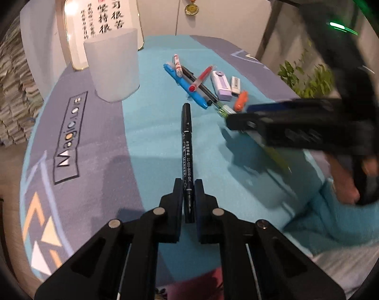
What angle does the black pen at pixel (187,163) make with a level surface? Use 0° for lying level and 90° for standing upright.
0°
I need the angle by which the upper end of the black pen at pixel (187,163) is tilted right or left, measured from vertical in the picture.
2° left
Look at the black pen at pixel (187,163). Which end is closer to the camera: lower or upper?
The lower end
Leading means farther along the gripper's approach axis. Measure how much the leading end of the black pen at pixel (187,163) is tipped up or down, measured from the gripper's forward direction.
41° up
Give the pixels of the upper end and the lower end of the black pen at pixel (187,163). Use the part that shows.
(186,102) and (189,223)
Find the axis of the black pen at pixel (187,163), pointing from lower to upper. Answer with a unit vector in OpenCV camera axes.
(-0.03, -0.84, 0.53)
